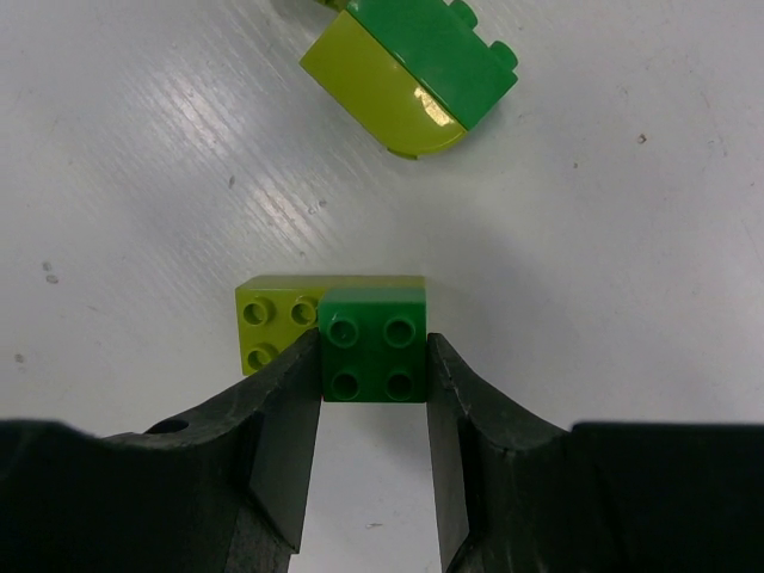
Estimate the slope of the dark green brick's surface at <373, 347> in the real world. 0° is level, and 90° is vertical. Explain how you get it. Normal (right, down, forward): [-0.05, 0.18, -0.98]
Up: [-0.10, 0.22, -0.97]
Result: 4 degrees
